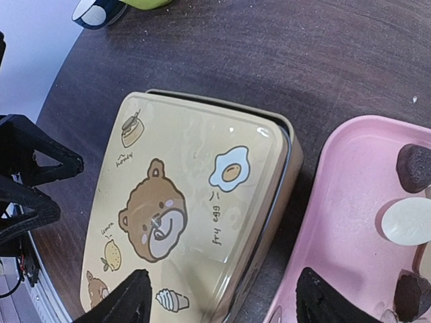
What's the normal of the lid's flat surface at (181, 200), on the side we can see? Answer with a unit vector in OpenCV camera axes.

(-0.49, -0.15, -0.86)

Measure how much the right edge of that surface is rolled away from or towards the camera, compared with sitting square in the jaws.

28° towards

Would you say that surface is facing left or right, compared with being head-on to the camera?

left

